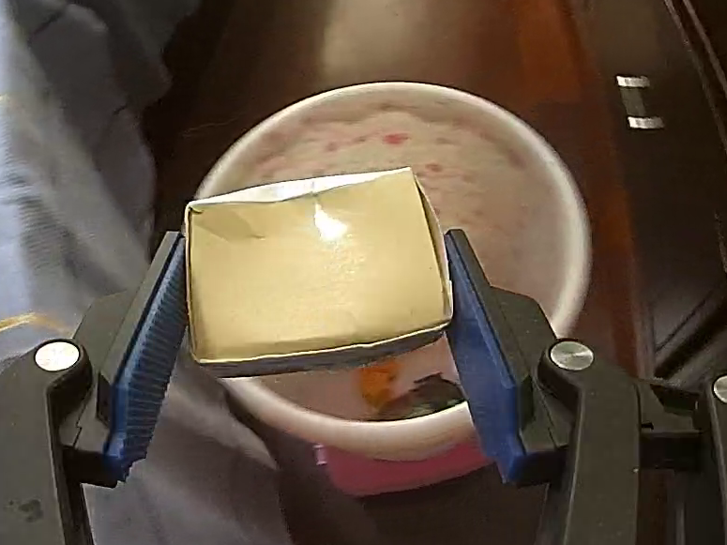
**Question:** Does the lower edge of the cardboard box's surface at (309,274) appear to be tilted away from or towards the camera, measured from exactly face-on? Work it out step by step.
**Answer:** Normal (right, down, forward): (-0.02, -0.36, -0.93)
Result: towards the camera

